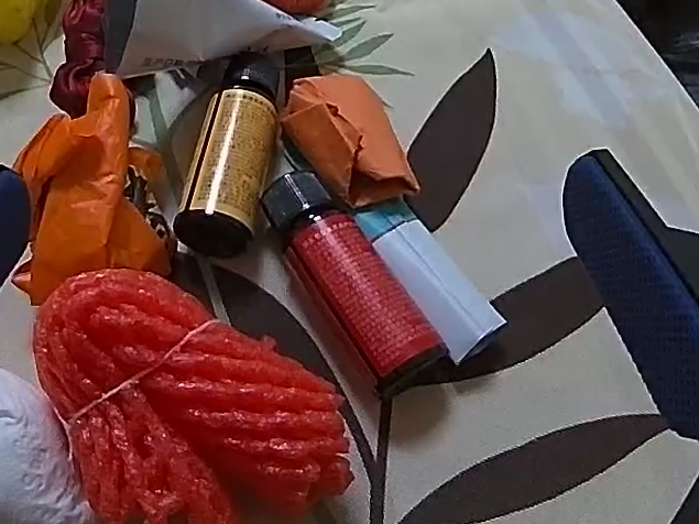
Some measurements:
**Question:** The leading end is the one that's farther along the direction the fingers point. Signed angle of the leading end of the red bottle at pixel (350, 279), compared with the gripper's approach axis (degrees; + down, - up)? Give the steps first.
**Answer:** Ends: upper (279, 177); lower (422, 379)
Axis, lower to upper (right, down, forward): x=-0.53, y=-0.75, z=0.39
Fingers: x=-0.09, y=-0.63, z=0.77
Result: -20

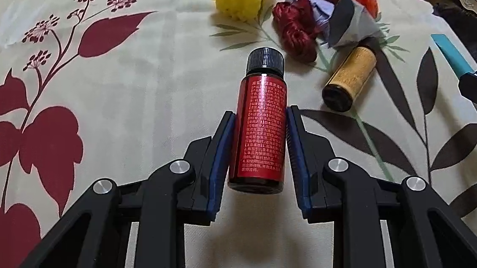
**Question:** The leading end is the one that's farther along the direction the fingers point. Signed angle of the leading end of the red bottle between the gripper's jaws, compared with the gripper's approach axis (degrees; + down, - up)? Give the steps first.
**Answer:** Ends: upper (265, 47); lower (255, 193)
Axis, lower to upper (right, down, forward): x=0.10, y=-0.91, z=0.41
Fingers: x=0.06, y=-0.55, z=0.84
Result: -32

